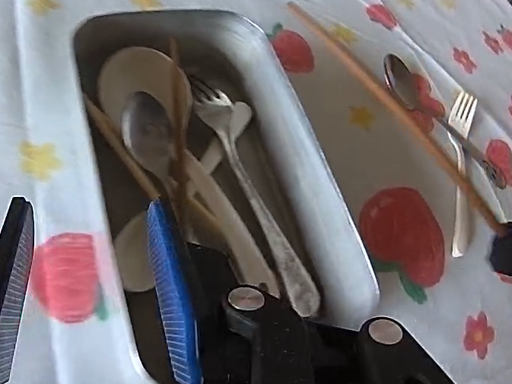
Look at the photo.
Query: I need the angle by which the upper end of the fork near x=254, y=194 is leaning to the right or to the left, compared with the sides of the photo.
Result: left by 26°
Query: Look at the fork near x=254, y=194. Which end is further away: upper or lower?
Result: upper
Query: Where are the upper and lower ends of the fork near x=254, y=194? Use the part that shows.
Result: x=192, y=74 and x=310, y=315
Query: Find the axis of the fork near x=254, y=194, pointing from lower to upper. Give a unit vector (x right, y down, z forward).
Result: x=-0.44, y=-0.87, z=0.23
